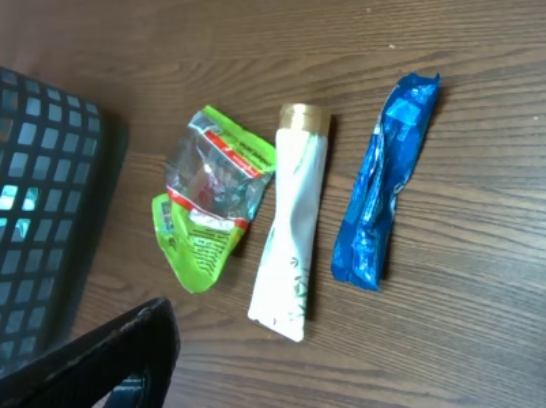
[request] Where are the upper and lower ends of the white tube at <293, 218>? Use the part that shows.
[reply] <312, 106> and <272, 339>
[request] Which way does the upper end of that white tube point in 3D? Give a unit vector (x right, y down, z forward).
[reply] x=0.16, y=-0.98, z=-0.10
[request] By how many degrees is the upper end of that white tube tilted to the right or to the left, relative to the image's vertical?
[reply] to the right by 10 deg
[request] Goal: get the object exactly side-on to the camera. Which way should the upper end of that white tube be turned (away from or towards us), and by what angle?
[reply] turn it away from us by 7 deg
